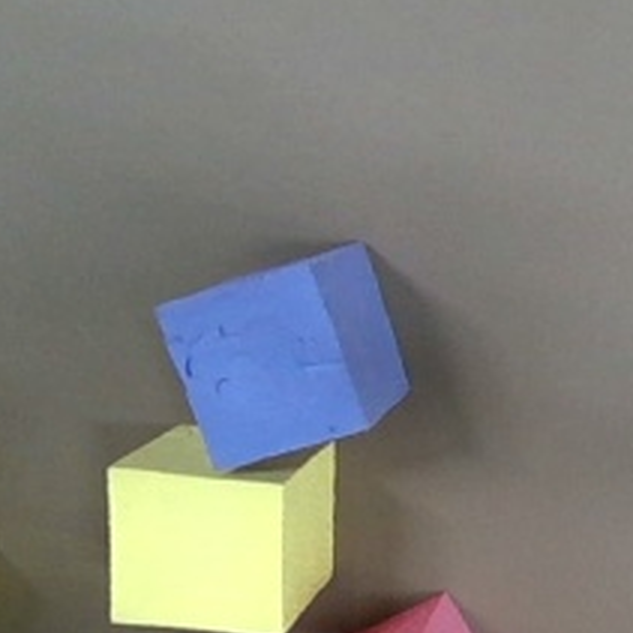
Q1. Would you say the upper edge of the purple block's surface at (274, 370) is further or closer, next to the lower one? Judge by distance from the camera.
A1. Closer

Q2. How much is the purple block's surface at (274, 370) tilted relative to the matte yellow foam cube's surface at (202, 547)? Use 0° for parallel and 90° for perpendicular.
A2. 1°

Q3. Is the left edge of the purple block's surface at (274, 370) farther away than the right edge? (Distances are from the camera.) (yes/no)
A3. Yes

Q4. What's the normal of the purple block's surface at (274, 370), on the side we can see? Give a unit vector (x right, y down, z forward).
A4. [-0.34, 0.17, -0.93]

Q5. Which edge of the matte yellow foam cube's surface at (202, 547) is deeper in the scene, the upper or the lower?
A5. Lower

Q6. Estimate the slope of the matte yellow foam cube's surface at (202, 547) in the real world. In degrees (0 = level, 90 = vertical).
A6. 1°

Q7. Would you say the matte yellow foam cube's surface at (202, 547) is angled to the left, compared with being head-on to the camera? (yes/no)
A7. Yes

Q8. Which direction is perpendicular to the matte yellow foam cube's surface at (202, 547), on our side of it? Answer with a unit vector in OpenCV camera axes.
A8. [-0.32, 0.16, -0.93]

